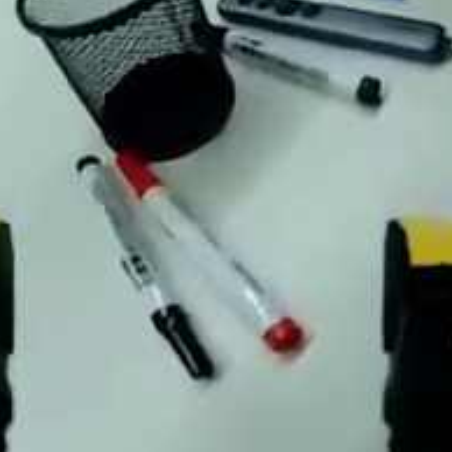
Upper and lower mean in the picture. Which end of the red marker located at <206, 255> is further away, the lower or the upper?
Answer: upper
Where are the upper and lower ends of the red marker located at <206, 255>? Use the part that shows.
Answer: <118, 156> and <300, 348>
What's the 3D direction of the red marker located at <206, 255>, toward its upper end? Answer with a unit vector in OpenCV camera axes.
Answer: [-0.61, -0.62, 0.50]
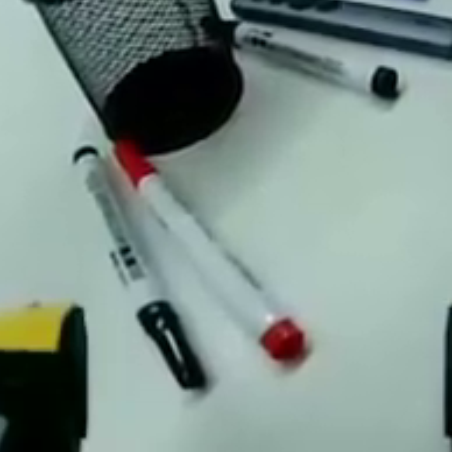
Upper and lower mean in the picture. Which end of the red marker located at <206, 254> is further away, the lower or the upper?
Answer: upper
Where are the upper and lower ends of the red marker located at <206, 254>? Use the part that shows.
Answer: <116, 143> and <302, 359>
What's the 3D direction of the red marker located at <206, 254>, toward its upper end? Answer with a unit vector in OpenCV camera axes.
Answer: [-0.55, -0.59, 0.59]
